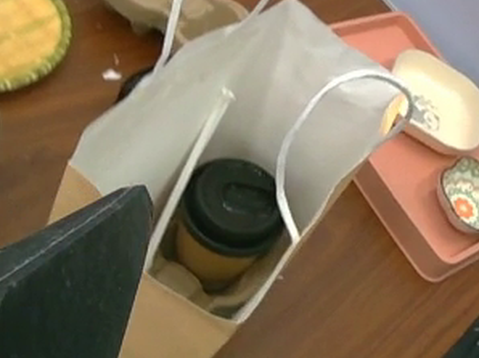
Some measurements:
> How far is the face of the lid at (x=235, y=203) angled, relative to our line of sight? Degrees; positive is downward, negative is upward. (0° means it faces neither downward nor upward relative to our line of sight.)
-35
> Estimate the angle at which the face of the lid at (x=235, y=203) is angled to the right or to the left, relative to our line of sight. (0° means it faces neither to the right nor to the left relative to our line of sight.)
To the right by 18°.
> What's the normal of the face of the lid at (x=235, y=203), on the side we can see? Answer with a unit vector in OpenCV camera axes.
[0.26, -0.58, -0.77]
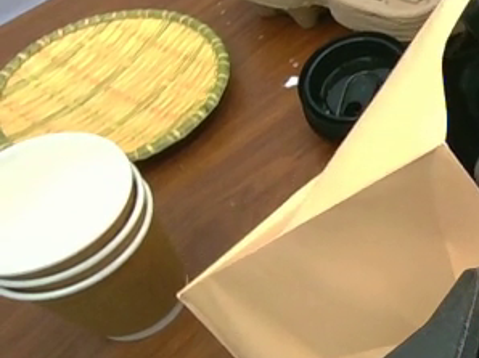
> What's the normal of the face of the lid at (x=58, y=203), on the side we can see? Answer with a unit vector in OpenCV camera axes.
[-0.27, -0.57, -0.77]
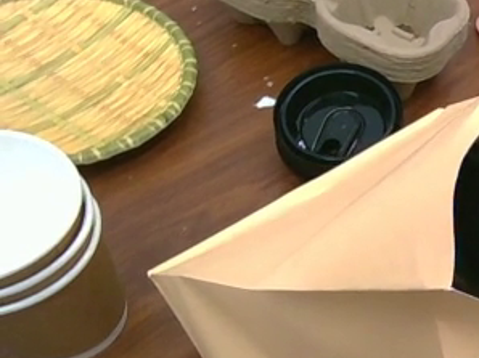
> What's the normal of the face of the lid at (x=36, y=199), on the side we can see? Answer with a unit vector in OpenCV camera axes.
[-0.13, -0.60, -0.79]
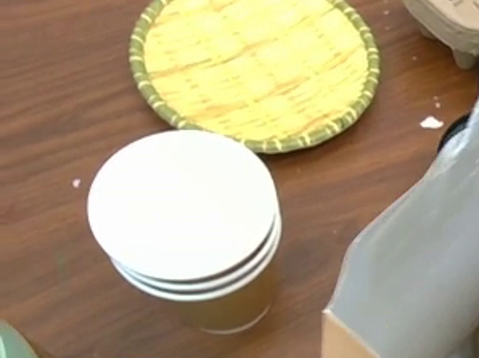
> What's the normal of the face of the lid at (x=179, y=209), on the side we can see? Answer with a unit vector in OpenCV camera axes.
[-0.09, -0.52, -0.85]
